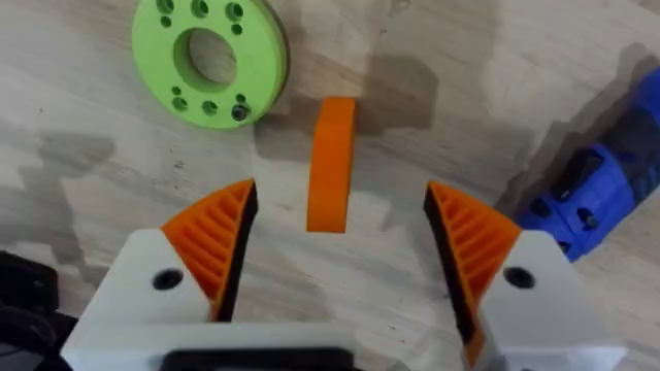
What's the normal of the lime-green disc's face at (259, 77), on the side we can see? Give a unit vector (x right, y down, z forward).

(-0.12, 0.53, -0.84)

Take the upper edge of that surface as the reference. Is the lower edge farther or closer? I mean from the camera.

Farther.

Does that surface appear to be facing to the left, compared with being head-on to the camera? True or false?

True.

